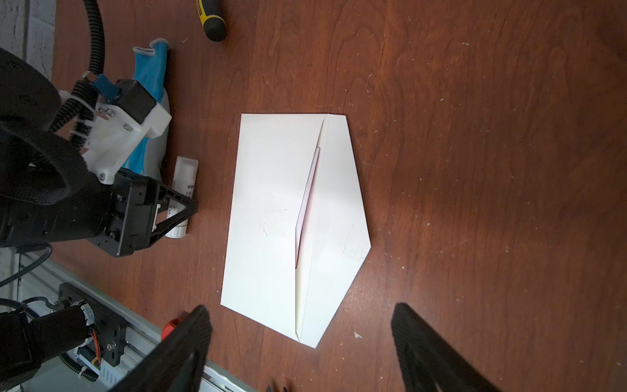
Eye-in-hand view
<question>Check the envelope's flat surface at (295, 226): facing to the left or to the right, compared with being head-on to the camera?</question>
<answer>to the left</answer>
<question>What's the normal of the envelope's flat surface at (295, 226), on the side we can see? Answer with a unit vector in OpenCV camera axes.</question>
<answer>[-0.35, 0.02, -0.93]</answer>
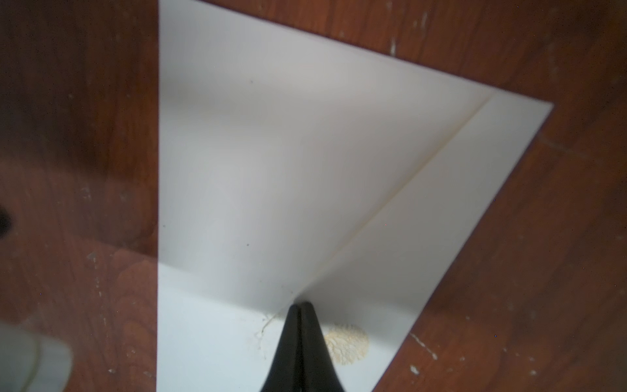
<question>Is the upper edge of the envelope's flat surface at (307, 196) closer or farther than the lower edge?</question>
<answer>closer</answer>
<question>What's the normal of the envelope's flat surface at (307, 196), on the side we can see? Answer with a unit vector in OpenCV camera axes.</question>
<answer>[-0.08, 0.38, -0.92]</answer>
